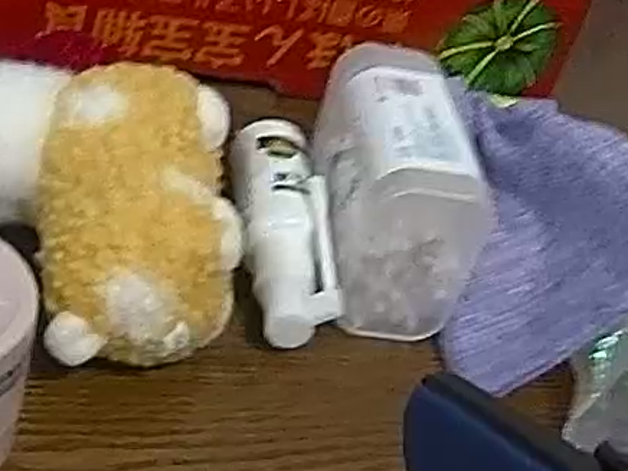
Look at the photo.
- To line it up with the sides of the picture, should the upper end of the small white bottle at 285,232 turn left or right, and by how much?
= turn it 10° right
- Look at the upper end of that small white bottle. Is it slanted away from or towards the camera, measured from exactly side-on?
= away
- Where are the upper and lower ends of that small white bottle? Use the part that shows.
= 263,118 and 304,346
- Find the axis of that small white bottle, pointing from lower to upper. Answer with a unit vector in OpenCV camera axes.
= [-0.15, -0.72, 0.67]
